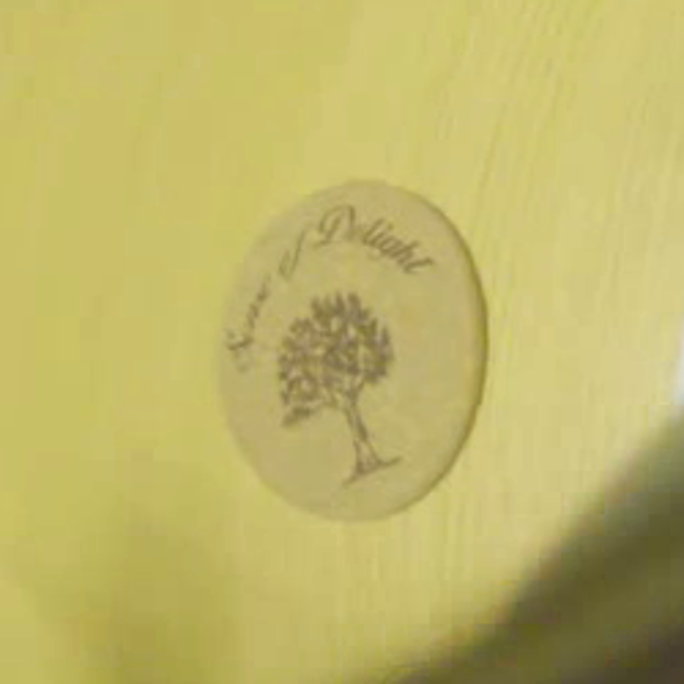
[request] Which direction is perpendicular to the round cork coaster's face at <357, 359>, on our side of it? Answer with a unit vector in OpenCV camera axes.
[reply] x=-0.66, y=-0.13, z=-0.74
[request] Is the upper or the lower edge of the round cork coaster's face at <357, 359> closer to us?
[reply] lower
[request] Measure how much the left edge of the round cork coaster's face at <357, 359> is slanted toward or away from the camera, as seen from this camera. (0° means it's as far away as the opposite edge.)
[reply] away by 41°
